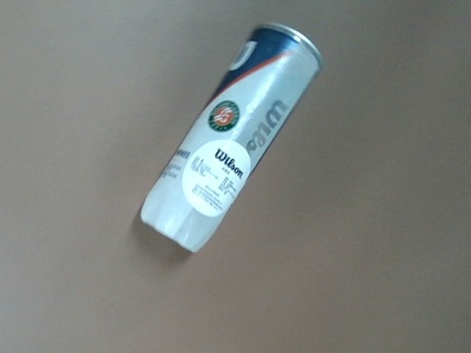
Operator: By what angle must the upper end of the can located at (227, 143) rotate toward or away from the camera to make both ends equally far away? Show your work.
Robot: Ends: upper (298, 32); lower (167, 237)
Axis, lower to upper (right, down, forward): [0.53, -0.83, 0.19]
Result: turn it 15 degrees toward the camera
